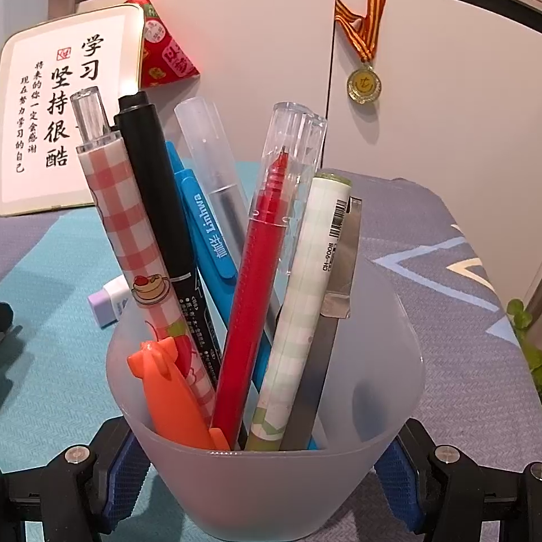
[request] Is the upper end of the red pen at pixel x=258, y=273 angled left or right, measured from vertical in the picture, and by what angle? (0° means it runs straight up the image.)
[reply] 13° right
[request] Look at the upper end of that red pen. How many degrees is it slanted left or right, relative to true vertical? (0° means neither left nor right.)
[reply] 13° right
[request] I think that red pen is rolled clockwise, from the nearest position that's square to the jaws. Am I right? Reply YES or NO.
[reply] YES
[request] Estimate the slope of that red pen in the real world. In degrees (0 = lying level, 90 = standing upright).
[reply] 59°
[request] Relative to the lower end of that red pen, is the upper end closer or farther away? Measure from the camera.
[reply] closer
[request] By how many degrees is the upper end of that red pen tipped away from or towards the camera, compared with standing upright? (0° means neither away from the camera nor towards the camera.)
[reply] 29° away from the camera
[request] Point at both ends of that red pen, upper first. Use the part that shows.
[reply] x=299, y=104 and x=219, y=443
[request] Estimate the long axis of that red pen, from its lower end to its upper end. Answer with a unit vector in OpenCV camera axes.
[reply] x=0.23, y=-0.97, z=-0.11
